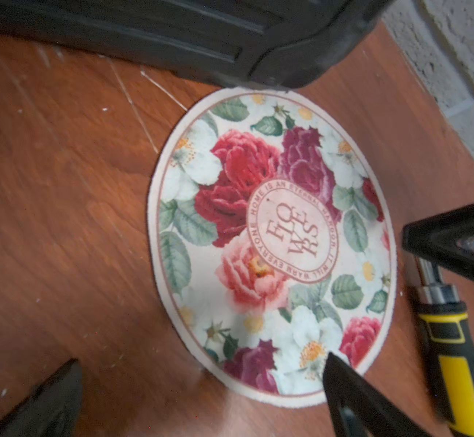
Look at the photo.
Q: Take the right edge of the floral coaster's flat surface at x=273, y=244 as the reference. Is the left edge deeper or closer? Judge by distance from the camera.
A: closer
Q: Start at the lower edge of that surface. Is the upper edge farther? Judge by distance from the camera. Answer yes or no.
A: yes
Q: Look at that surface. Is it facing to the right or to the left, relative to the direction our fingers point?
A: to the right
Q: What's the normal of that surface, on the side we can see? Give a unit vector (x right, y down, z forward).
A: [0.48, -0.22, -0.85]
